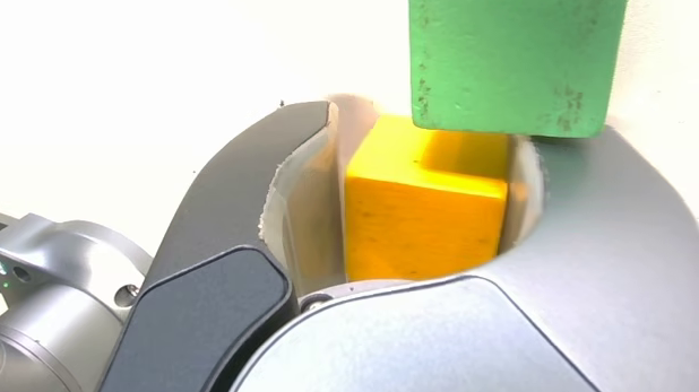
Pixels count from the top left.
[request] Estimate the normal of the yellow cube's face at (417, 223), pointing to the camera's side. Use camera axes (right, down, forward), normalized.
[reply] [-0.28, 0.49, -0.82]
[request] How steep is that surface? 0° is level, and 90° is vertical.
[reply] 3°
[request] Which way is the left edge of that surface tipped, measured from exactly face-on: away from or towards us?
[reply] Away
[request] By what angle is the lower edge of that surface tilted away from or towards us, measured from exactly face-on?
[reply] 33° away
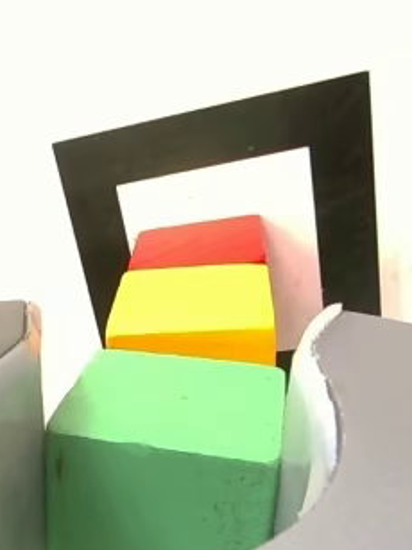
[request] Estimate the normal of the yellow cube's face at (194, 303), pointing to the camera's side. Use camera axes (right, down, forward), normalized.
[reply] [-0.06, -0.91, -0.42]
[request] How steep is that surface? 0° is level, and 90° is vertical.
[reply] 87°
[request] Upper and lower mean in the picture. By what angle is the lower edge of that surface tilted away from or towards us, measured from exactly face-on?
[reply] 63° towards
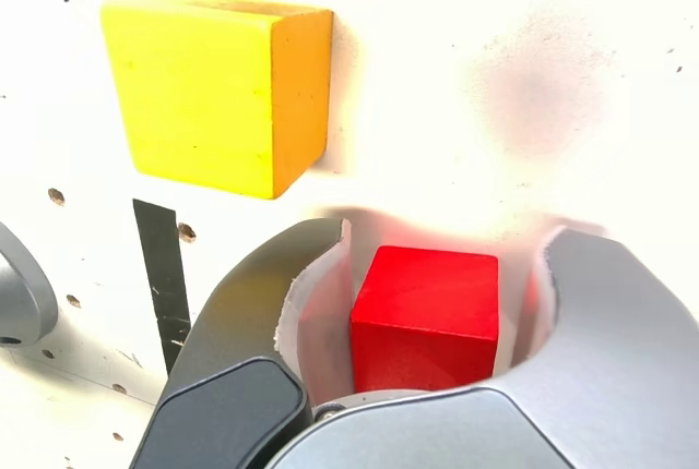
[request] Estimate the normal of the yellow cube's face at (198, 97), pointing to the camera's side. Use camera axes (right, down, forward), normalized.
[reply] [-0.27, 0.48, -0.84]
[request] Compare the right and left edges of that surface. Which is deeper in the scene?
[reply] Left
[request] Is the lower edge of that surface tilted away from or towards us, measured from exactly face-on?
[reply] Away
